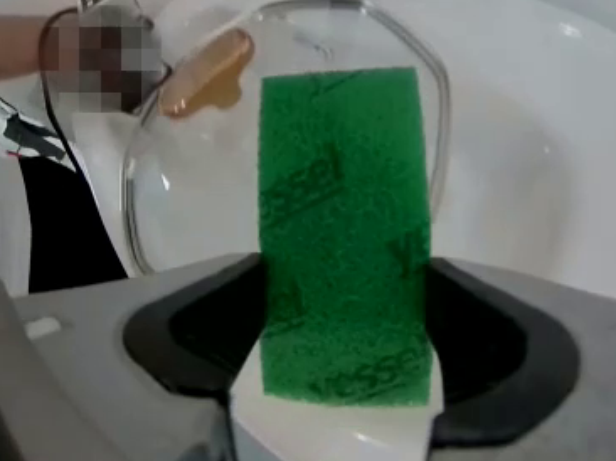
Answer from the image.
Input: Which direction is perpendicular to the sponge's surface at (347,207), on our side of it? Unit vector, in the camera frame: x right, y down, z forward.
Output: [-0.18, 0.17, -0.97]
